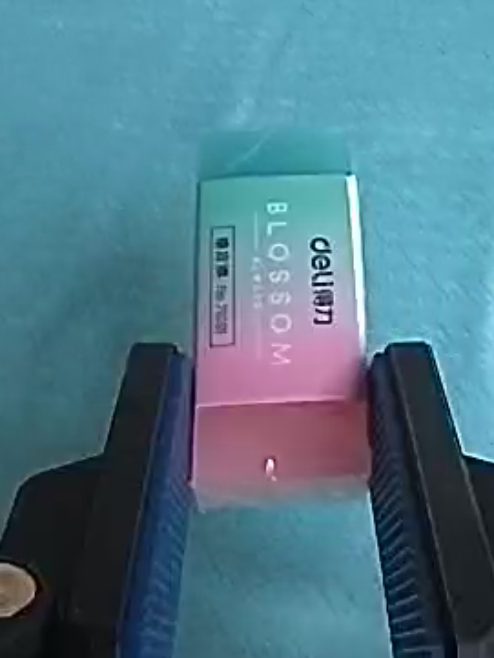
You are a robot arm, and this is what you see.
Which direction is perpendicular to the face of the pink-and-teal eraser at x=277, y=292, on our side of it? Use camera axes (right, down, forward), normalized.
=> [-0.03, -0.48, -0.88]
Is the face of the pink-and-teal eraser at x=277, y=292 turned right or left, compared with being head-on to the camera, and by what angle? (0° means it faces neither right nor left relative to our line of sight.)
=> 1° left.
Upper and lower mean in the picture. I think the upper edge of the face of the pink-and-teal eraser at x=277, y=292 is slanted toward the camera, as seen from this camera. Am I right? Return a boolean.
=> False
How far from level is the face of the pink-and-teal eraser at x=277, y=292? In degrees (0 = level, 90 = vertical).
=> 12°.
